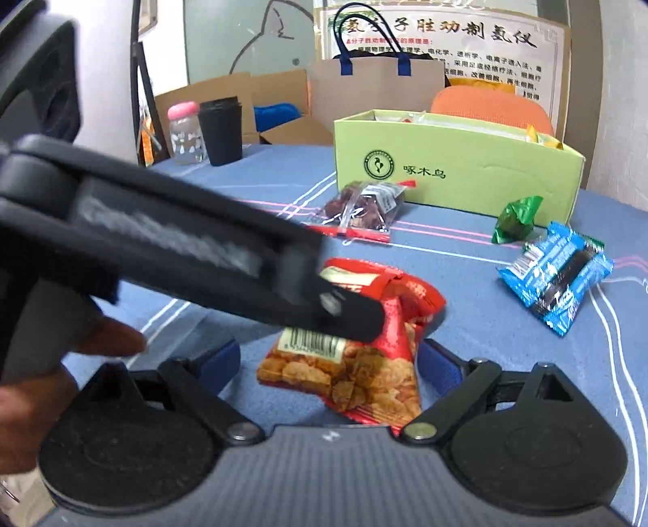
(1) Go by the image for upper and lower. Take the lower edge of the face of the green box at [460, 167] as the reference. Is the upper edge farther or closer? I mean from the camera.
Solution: Closer.
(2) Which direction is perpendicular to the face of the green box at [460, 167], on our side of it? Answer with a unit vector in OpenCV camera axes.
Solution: (-0.41, 0.52, -0.75)
